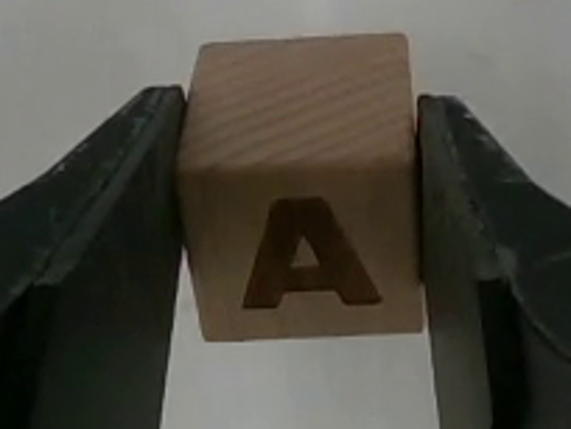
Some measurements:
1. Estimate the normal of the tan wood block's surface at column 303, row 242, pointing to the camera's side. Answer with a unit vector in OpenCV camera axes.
(-0.05, 0.63, -0.77)
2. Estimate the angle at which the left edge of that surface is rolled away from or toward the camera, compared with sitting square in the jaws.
away from the camera by 1 degree
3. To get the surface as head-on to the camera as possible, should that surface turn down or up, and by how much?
turn it up by 41 degrees
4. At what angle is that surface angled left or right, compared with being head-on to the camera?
left by 3 degrees
